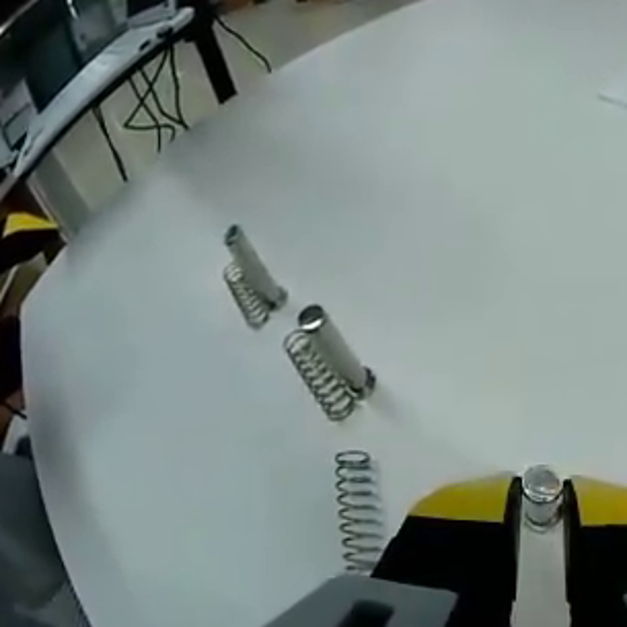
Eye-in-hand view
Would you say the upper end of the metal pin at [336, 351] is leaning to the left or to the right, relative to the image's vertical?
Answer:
Left
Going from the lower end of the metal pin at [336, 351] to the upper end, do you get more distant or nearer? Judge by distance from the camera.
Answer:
Nearer
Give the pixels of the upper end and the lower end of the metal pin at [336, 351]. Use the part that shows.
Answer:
[303, 309] and [369, 393]
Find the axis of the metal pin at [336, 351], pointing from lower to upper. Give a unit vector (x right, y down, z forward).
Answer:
(-0.43, -0.57, -0.71)
